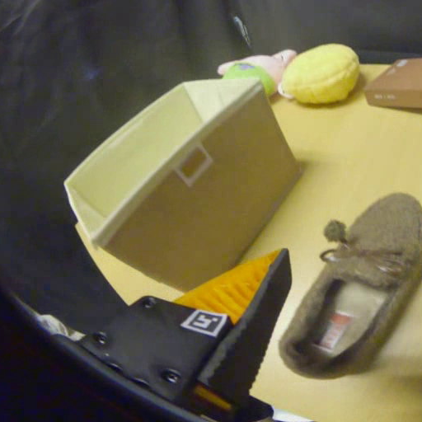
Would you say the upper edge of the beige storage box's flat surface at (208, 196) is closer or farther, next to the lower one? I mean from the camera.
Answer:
closer
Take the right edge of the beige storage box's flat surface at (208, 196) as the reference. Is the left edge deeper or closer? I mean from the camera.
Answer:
closer
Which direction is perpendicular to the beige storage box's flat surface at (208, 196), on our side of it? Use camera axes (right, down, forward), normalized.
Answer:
[0.63, 0.30, -0.72]
